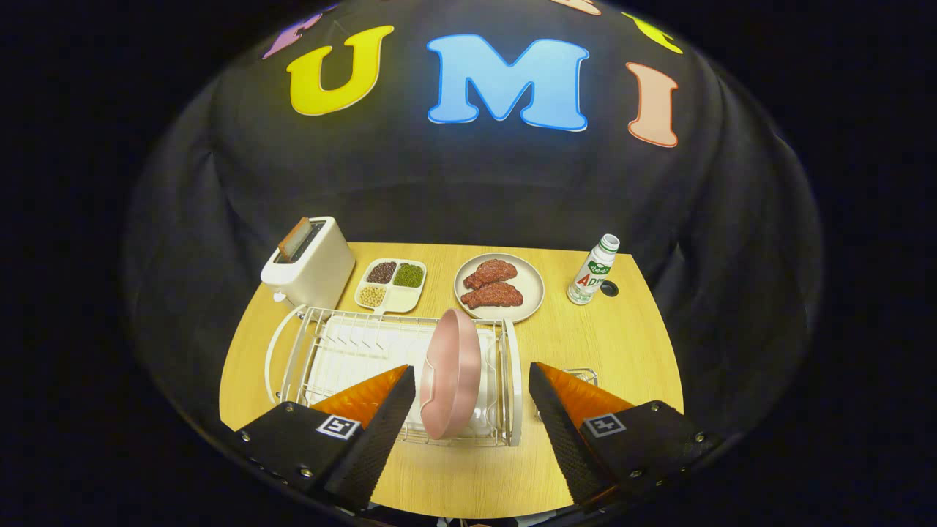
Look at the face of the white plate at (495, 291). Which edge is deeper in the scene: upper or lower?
the upper edge
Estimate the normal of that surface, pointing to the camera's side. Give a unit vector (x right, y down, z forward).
[0.04, -0.70, -0.71]
